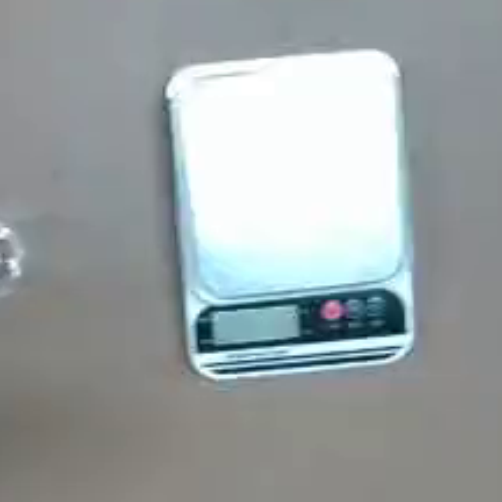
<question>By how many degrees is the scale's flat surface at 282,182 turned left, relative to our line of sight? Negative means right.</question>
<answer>-11</answer>
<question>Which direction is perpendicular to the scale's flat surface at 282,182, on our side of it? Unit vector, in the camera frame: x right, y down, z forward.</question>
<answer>[0.16, 0.13, -0.98]</answer>
